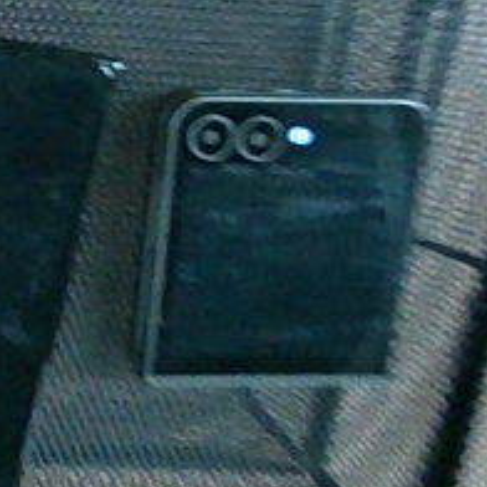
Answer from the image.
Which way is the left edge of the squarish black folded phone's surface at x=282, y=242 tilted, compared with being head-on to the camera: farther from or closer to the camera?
closer to the camera
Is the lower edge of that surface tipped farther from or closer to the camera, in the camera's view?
farther from the camera
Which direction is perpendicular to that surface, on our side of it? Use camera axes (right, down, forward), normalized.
x=0.40, y=0.27, z=-0.88
